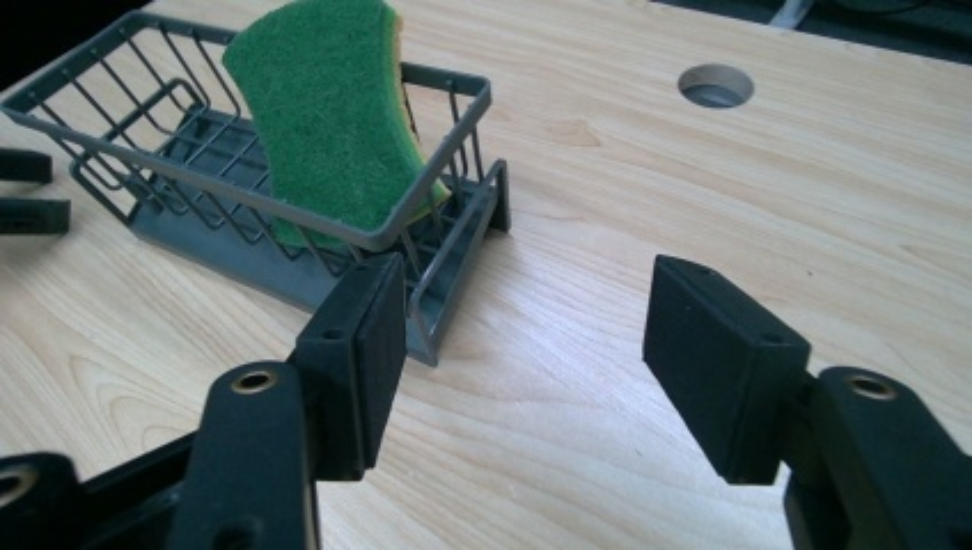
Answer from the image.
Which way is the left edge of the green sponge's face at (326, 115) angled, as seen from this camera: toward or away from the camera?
Away from the camera.

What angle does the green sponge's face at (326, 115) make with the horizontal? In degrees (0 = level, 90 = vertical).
41°.

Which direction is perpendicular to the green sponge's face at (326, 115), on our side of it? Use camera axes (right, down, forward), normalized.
(-0.21, 0.12, -0.97)

